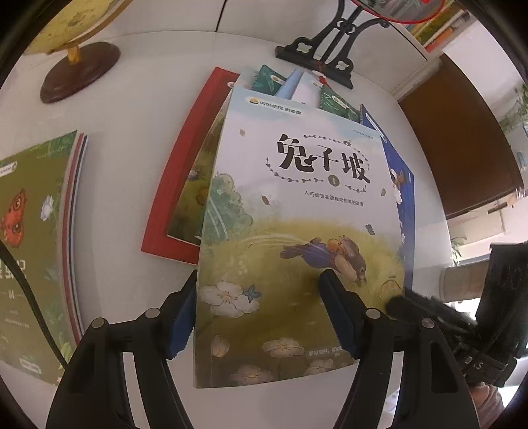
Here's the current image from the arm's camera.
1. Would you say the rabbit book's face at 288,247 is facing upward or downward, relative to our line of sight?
Upward.
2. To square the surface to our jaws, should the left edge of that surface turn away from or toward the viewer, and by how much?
Turn it away from the viewer by 15°.
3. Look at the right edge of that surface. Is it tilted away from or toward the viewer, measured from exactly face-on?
Away from the viewer.
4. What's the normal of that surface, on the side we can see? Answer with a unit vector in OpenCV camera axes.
x=0.28, y=-0.34, z=-0.90
